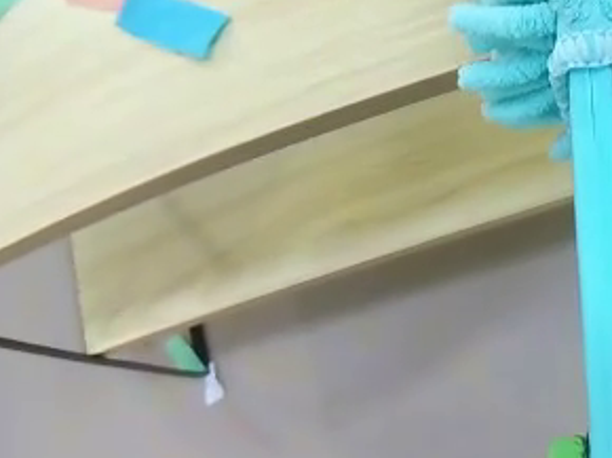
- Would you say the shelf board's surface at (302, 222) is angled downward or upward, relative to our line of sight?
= Up
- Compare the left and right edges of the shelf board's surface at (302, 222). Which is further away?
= Left
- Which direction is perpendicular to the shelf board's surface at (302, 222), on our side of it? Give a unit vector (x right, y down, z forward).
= [-0.37, -0.24, -0.90]
